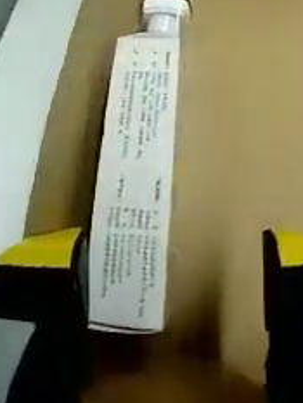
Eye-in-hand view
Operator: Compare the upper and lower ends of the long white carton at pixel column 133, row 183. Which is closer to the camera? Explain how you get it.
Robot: Ends: lower column 123, row 332; upper column 147, row 34
Axis, upper to lower (right, down, forward): [-0.06, 0.98, -0.17]
Result: the lower end
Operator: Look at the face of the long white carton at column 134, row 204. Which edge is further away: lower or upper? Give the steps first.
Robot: Normal (right, down, forward): [-0.12, -0.18, -0.98]
Result: the upper edge
